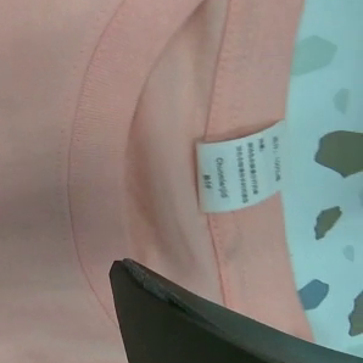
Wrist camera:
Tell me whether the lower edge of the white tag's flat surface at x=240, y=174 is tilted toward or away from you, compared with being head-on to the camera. Away from me
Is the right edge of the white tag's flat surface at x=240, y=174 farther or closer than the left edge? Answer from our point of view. Farther
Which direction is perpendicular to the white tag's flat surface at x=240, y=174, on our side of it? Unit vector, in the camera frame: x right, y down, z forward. (0.33, 0.28, -0.90)
